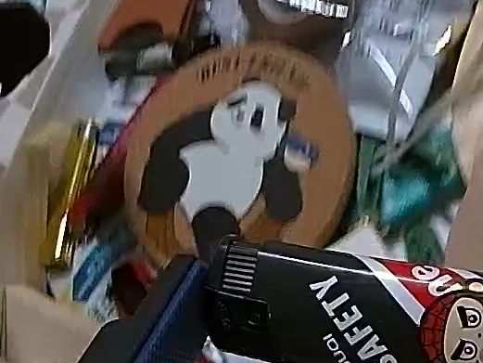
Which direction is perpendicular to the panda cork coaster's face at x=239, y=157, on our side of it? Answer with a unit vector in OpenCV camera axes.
(-0.41, -0.26, -0.87)
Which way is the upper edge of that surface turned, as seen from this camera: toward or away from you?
away from me
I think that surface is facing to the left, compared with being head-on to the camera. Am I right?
yep
